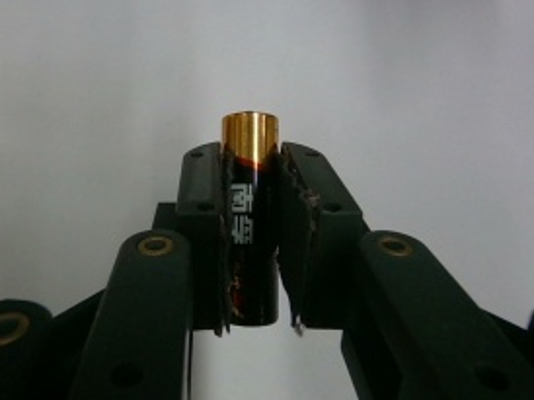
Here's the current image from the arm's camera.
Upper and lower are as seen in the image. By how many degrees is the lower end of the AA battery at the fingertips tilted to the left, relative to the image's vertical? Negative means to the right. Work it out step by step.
Ends: lower 252,325; upper 251,112
Result: 0
